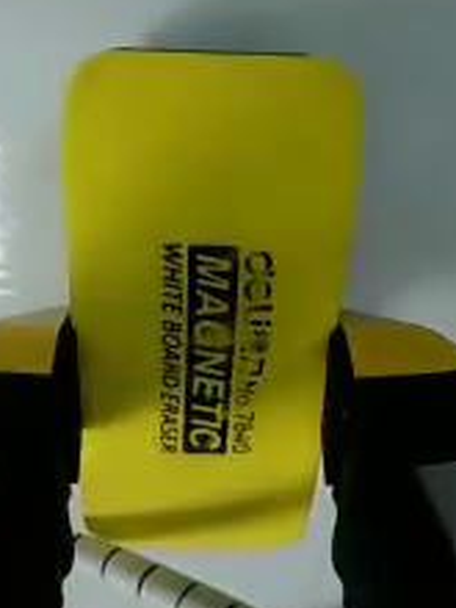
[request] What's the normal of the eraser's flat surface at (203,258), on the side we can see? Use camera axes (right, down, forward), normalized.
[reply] (0.04, 0.38, -0.92)
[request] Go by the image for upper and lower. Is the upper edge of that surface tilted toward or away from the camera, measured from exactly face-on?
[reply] Toward.
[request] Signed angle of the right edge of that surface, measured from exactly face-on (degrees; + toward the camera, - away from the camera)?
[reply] 0
